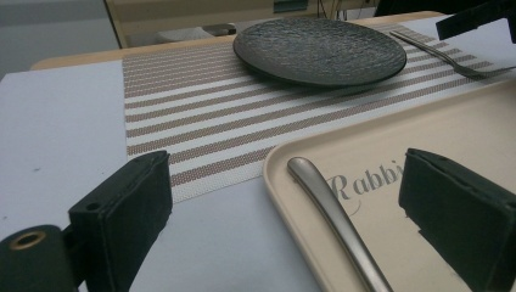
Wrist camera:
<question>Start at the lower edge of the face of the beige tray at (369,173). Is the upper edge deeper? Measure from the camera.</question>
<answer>yes</answer>
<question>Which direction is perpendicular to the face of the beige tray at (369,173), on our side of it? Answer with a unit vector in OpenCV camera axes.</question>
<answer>[0.02, -0.74, -0.67]</answer>
